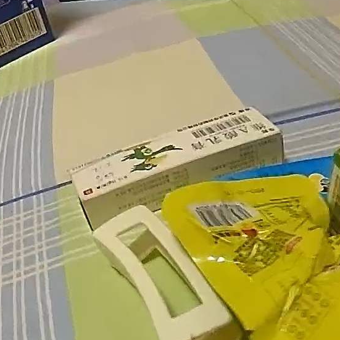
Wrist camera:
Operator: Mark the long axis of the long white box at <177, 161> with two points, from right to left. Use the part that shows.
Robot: <278, 127> and <77, 200>
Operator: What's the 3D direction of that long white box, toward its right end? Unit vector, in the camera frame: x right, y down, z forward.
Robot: x=0.92, y=-0.35, z=0.20
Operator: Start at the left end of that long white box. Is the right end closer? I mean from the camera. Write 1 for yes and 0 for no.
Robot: 0
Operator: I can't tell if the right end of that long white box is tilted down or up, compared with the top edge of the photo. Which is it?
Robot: up
